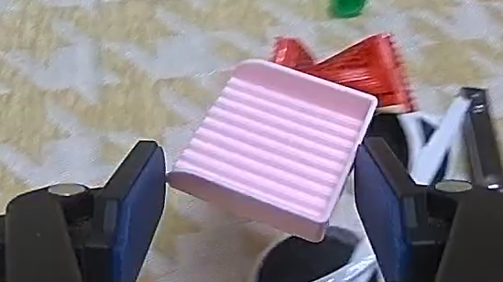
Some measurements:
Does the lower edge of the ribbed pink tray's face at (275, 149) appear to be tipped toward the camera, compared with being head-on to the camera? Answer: yes
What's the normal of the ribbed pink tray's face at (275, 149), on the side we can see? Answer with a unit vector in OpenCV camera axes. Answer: x=-0.07, y=-0.62, z=-0.79
